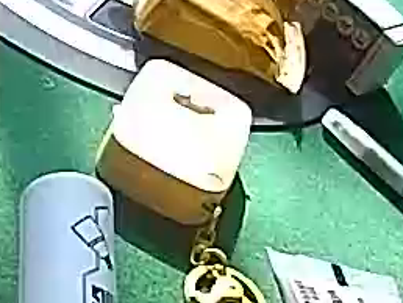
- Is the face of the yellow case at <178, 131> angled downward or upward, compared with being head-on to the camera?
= Up.
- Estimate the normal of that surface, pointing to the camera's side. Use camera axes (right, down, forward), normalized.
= x=0.41, y=-0.70, z=-0.58
